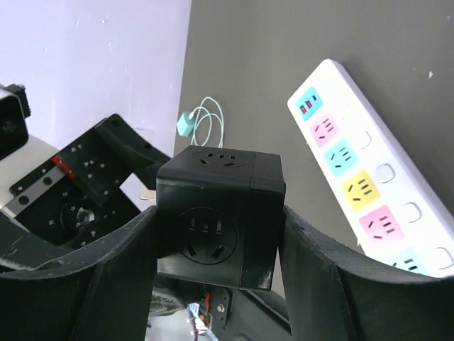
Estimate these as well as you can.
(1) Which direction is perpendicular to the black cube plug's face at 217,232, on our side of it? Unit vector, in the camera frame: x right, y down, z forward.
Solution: (-0.13, 0.25, -0.96)
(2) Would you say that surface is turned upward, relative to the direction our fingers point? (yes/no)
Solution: Yes
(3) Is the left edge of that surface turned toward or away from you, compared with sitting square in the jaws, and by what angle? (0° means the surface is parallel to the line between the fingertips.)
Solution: Away by 8°
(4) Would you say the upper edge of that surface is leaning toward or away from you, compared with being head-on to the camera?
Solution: Toward
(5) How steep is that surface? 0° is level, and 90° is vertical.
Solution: 51°
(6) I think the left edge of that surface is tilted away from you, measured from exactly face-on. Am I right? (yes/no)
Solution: Yes
